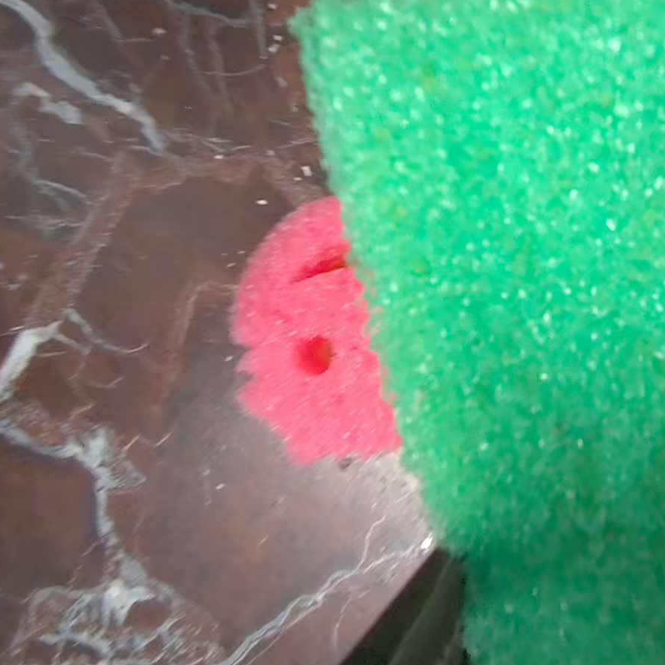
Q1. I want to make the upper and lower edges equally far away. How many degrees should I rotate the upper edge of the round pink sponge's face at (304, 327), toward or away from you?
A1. turn it 4° away from me

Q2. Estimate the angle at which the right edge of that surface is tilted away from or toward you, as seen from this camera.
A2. 33° toward me

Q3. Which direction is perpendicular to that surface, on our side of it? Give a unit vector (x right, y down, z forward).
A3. (-0.52, 0.07, -0.85)

